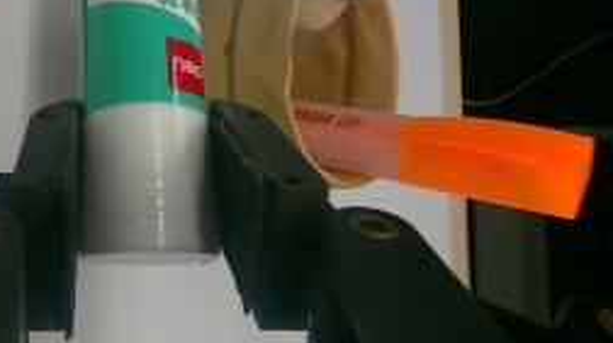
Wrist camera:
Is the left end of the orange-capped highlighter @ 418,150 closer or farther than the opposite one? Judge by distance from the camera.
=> farther
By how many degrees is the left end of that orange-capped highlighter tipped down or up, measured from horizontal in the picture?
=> 10 degrees up
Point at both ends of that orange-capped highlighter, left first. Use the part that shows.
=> 288,127 and 587,180
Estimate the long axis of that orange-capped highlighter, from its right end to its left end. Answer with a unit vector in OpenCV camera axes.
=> x=-0.88, y=-0.21, z=0.43
